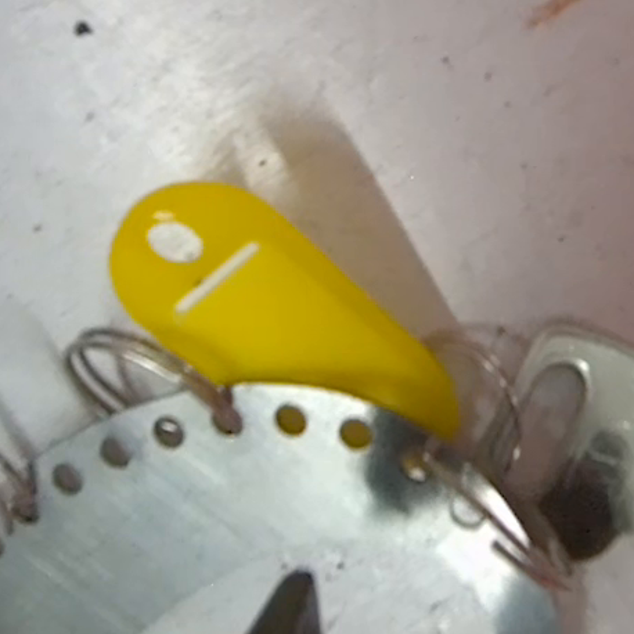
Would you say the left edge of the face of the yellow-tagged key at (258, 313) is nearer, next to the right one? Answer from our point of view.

No.

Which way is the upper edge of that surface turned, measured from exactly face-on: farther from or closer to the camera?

Closer.

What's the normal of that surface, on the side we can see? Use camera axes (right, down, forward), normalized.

x=-0.19, y=0.48, z=-0.86

